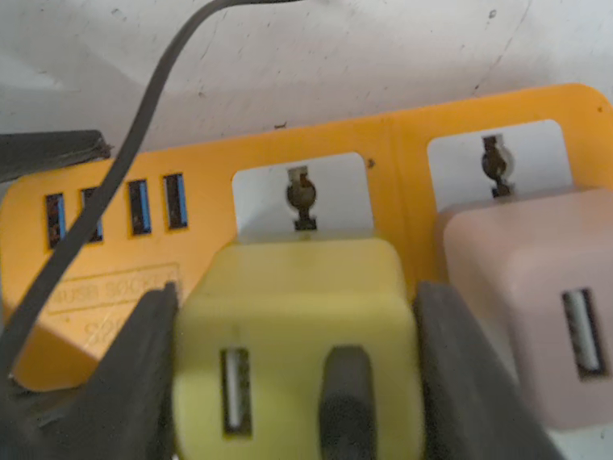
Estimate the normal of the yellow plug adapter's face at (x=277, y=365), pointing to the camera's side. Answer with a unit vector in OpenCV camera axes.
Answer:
(0.03, 0.19, -0.98)
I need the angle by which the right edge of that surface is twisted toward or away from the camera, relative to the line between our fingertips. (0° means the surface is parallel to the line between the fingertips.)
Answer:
4 degrees toward the camera
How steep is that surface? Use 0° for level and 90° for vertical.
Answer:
3 degrees
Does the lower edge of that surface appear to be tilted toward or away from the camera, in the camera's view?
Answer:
away from the camera
